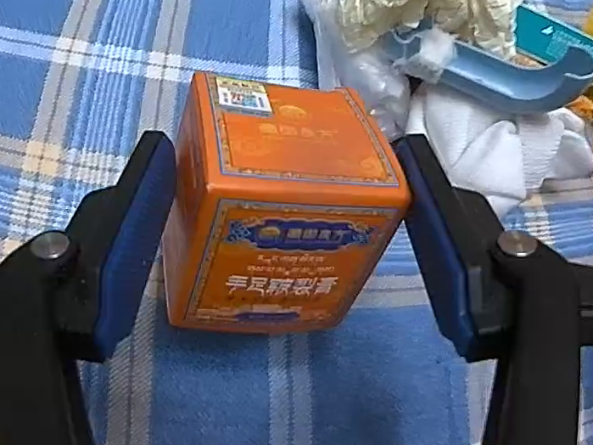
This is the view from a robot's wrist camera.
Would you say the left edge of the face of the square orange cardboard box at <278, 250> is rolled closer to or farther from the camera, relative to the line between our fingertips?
closer
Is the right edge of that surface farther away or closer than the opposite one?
farther away
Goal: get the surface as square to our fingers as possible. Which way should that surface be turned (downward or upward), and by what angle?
turn it 7 degrees up
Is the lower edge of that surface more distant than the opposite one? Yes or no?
yes
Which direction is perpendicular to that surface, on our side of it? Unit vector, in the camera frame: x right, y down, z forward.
(0.16, 0.70, -0.69)
